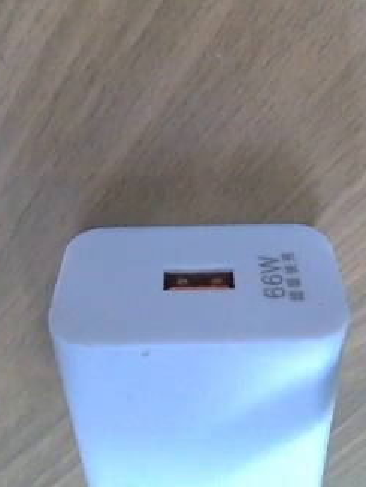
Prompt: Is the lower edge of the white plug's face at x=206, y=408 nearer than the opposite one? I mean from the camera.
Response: no

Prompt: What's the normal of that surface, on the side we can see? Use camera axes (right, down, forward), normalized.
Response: (-0.02, 0.62, -0.79)

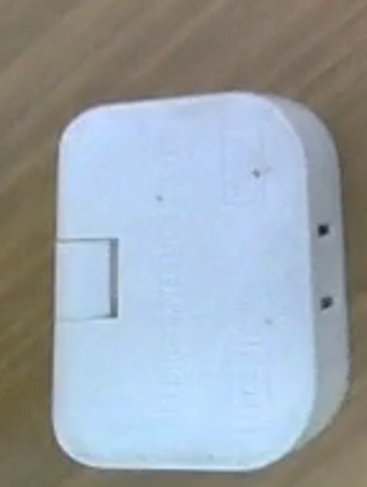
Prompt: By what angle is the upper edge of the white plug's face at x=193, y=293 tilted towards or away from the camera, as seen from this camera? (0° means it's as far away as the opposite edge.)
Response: 5° towards

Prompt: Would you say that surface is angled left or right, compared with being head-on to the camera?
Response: left

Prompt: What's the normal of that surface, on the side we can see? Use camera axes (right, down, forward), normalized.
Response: (-0.49, 0.04, -0.87)

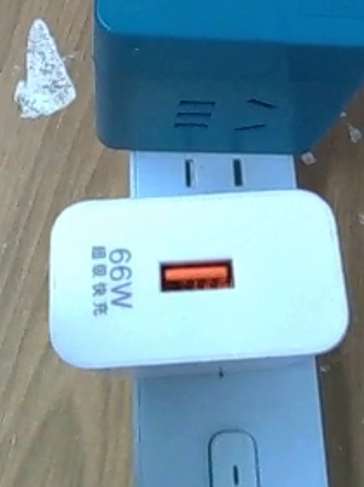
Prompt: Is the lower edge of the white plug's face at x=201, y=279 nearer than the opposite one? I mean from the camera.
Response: yes

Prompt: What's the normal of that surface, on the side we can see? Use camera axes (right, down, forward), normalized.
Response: (0.02, -0.21, -0.98)

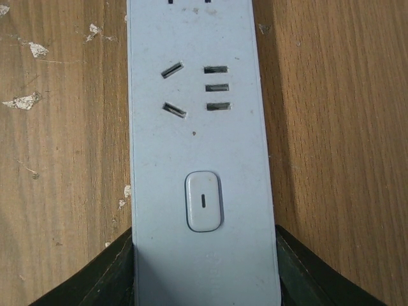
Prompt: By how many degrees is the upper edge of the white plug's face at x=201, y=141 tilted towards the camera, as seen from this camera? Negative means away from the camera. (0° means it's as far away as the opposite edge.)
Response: -13

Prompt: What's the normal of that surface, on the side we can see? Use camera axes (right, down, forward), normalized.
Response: (0.04, -0.17, -0.98)

